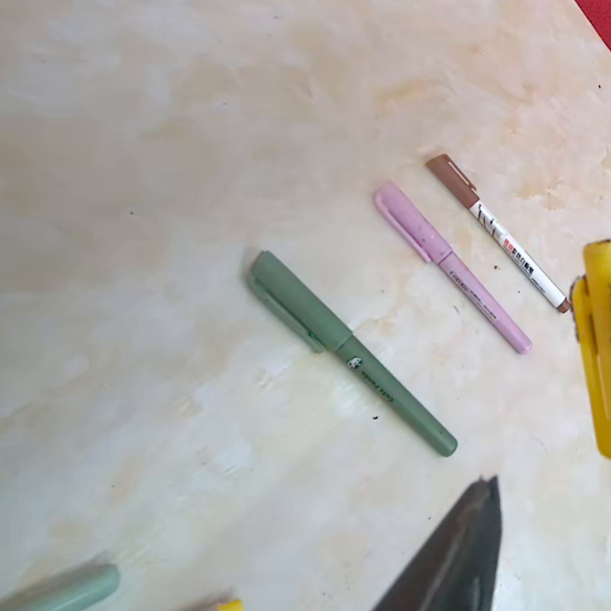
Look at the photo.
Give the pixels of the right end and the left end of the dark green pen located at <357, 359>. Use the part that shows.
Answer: <456, 448> and <248, 263>
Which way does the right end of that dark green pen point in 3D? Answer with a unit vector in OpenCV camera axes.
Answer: x=0.71, y=0.70, z=-0.05
